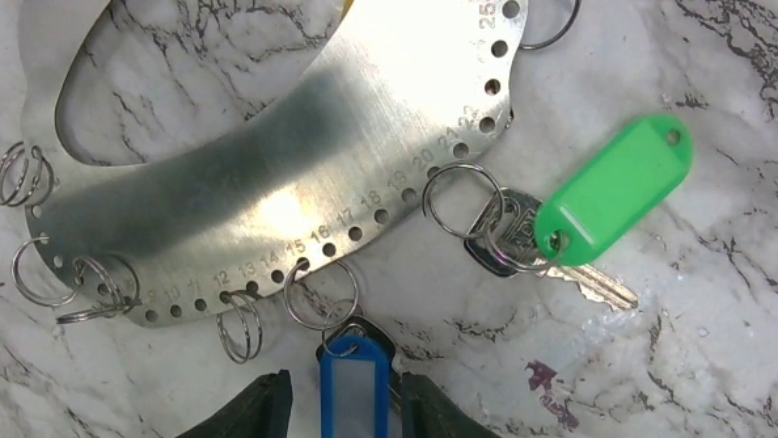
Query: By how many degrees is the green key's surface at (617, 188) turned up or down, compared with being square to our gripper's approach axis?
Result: 42 degrees up
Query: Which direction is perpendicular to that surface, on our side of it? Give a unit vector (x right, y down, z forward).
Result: (-0.10, -0.05, -0.99)
